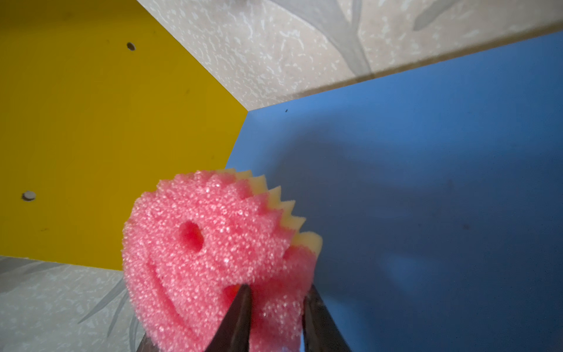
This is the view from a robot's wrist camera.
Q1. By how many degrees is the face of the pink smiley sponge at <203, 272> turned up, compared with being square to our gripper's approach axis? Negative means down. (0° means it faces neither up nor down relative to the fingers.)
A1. 25

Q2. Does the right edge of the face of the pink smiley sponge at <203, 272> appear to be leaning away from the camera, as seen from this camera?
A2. No

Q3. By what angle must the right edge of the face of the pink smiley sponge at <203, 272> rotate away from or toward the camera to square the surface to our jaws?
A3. Turn it 19 degrees away from the camera

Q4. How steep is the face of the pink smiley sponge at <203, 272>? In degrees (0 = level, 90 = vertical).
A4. 37 degrees

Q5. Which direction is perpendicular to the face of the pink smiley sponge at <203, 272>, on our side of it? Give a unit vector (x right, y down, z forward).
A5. [-0.28, 0.03, -0.96]

